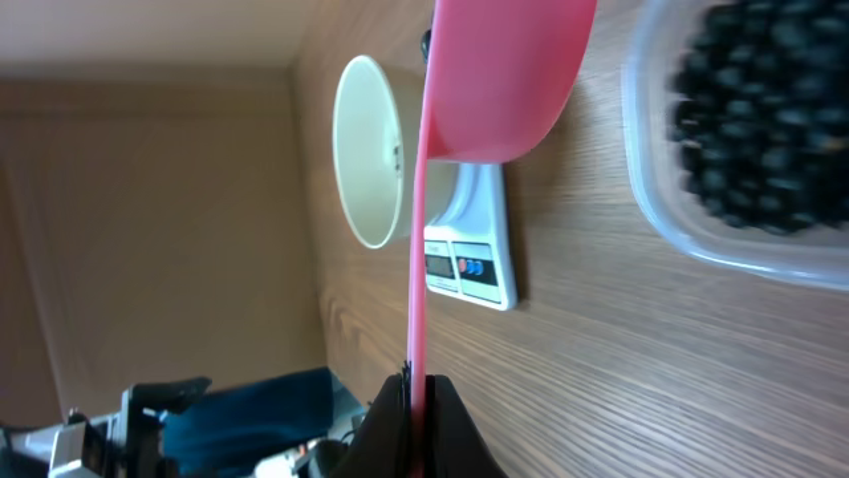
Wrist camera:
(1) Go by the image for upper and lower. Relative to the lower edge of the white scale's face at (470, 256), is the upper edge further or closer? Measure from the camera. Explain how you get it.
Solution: Normal (right, down, forward): [-0.87, 0.24, -0.44]
Result: closer
